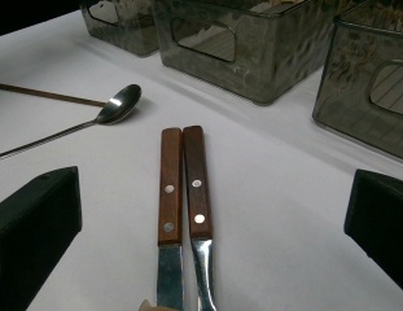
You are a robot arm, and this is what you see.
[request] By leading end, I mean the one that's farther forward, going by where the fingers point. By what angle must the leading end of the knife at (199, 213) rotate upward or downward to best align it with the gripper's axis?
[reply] Turn it downward by 31°
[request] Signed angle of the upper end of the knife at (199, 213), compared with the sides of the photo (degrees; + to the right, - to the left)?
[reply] -4
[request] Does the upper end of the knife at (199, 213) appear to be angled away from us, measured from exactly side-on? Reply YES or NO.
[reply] YES
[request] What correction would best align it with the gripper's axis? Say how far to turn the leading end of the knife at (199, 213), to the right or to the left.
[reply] Turn it to the right by 2°
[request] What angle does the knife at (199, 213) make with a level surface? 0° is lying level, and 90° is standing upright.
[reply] 5°
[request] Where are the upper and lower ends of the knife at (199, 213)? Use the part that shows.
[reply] (193, 126) and (206, 310)
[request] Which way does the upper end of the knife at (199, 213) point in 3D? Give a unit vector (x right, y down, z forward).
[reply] (-0.07, -0.75, 0.66)
